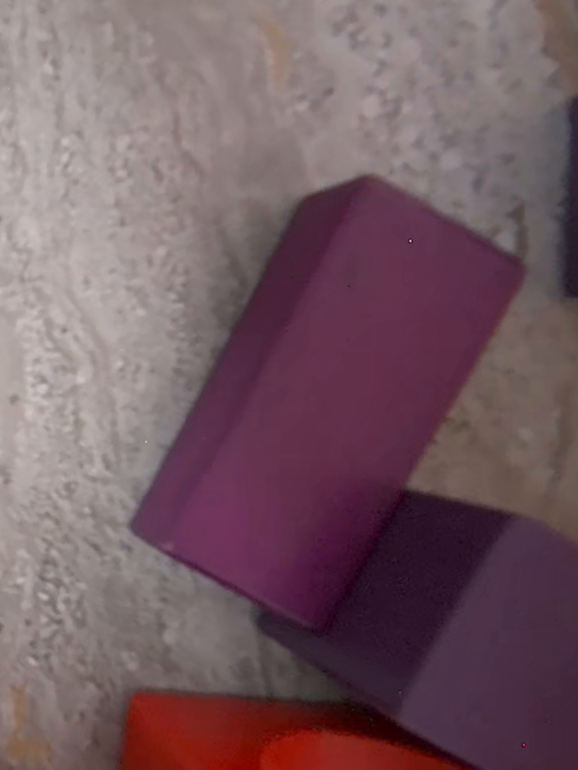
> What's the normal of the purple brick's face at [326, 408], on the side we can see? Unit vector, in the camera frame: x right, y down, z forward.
[0.56, 0.05, -0.83]
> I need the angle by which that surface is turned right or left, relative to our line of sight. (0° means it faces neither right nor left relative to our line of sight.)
36 deg right
